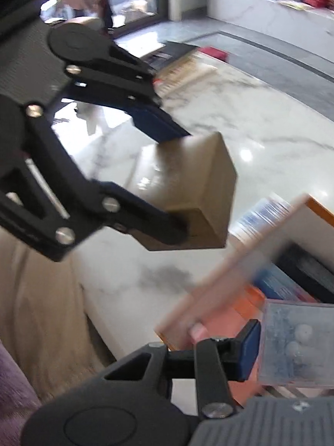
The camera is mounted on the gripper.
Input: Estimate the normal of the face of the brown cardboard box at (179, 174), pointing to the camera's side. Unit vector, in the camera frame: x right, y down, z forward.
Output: x=-0.44, y=-0.53, z=-0.72
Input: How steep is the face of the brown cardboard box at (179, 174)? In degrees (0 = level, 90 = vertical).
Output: 13 degrees
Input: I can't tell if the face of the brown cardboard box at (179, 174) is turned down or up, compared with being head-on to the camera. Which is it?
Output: Up
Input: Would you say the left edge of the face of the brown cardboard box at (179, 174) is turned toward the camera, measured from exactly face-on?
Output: No
